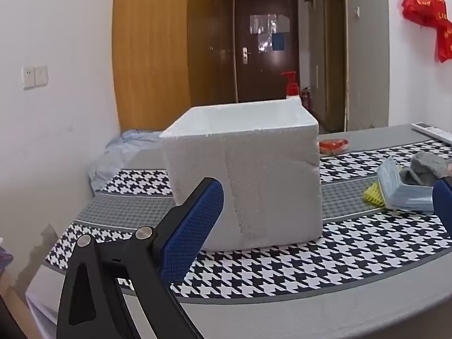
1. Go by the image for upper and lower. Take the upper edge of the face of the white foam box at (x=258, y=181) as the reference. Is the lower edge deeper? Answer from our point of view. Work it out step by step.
Normal (right, down, forward): [-0.07, 0.42, -0.91]
Result: Yes
